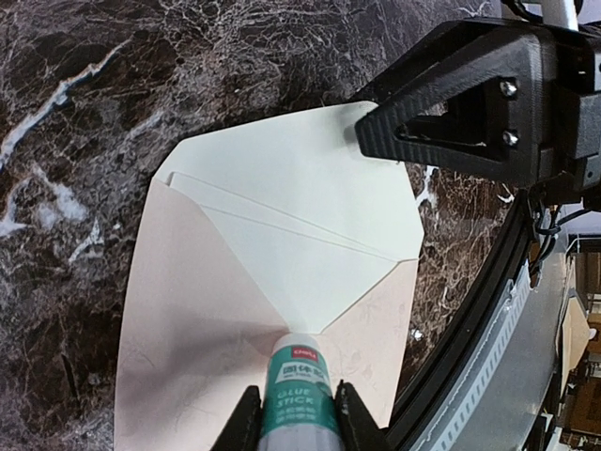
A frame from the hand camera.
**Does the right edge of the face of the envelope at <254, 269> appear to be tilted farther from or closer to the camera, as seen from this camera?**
Farther from the camera

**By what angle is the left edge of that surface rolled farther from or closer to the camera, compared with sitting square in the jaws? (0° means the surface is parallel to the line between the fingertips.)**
Closer to the camera by 34°

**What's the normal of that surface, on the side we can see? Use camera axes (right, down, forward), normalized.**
[0.57, -0.03, -0.82]

